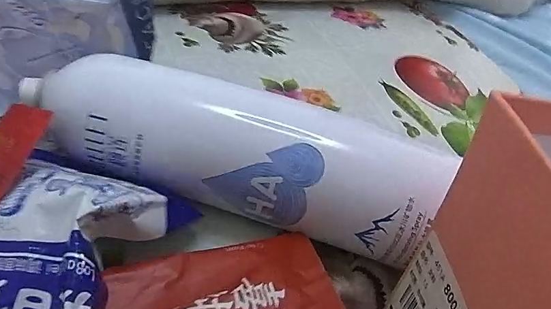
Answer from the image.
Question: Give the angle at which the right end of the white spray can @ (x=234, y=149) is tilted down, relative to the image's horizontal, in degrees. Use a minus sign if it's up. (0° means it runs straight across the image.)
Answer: 18

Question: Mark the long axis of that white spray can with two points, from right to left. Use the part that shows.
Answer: (x=441, y=225) and (x=20, y=86)

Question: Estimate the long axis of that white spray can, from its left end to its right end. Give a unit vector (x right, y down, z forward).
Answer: [0.95, 0.31, -0.03]

